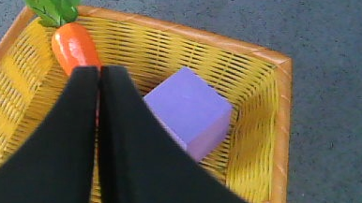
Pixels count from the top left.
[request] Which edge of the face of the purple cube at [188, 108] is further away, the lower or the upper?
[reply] Upper
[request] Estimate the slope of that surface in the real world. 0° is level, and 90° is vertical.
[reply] 2 degrees
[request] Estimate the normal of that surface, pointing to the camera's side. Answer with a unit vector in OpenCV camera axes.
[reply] [0.06, -0.51, -0.86]
